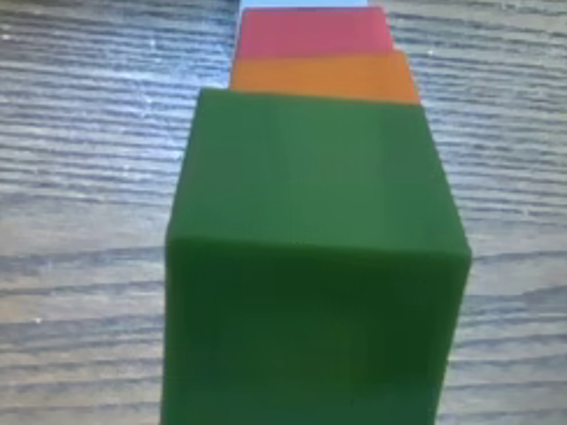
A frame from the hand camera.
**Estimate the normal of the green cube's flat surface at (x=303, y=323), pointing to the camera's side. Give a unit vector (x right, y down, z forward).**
x=-0.03, y=0.55, z=-0.83

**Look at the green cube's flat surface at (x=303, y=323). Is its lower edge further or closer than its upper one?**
further

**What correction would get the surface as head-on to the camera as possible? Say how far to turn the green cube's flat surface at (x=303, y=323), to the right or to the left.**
0 deg

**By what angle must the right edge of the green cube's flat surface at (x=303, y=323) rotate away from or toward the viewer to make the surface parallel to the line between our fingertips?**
turn it 5 deg toward the viewer

